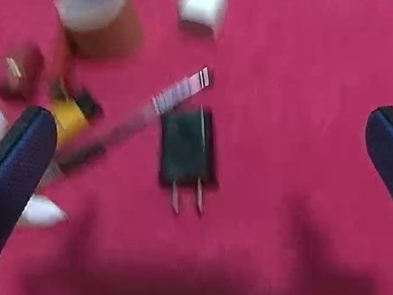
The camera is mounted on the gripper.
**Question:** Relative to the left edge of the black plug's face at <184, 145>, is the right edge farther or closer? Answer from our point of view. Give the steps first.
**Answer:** Normal (right, down, forward): x=-0.21, y=-0.37, z=-0.91
Result: closer

